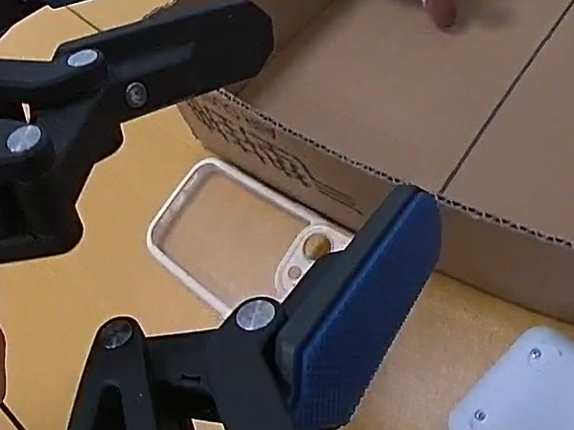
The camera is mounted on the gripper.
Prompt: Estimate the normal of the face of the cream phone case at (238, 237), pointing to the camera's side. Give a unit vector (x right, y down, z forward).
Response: (-0.42, -0.52, -0.74)

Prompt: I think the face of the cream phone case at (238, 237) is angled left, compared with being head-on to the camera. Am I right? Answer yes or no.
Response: Yes

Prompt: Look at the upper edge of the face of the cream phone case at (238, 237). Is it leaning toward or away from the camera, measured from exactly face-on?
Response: Away

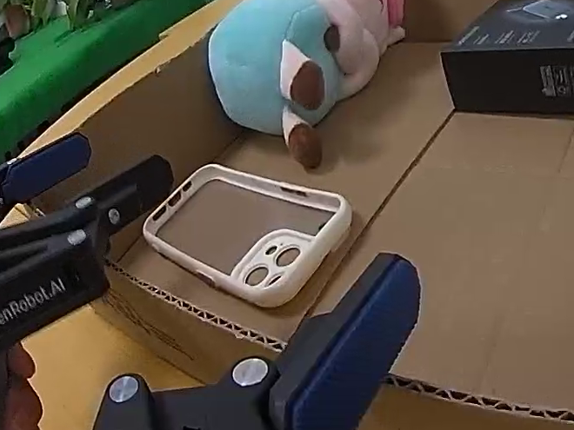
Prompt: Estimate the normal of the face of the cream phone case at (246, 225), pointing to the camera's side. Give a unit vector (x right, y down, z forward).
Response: (-0.39, -0.74, -0.54)

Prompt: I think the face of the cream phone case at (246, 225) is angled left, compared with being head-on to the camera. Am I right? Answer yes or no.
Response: Yes

